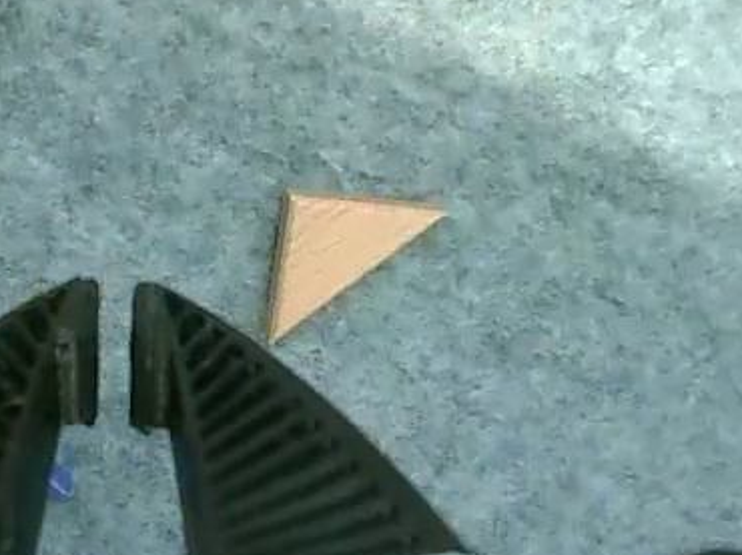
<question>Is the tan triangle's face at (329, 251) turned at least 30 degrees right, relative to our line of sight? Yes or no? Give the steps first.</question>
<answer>Normal (right, down, forward): (0.27, 0.37, -0.89)
Result: No</answer>
